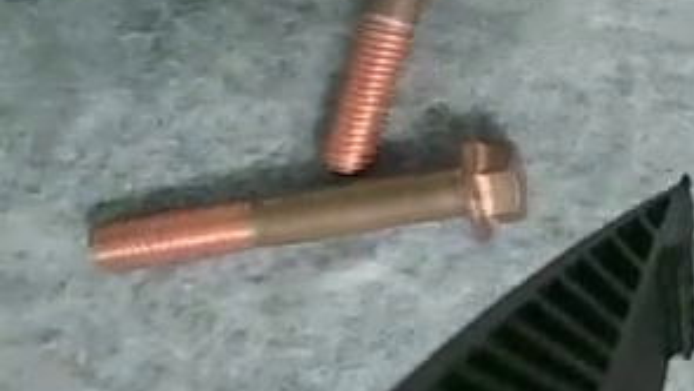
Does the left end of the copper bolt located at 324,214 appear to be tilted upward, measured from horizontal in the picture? no
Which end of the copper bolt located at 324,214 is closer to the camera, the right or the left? the right end
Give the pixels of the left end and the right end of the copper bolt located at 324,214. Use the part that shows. 91,251 and 525,182
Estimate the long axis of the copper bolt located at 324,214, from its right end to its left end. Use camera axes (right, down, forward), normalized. (-0.95, 0.14, 0.28)
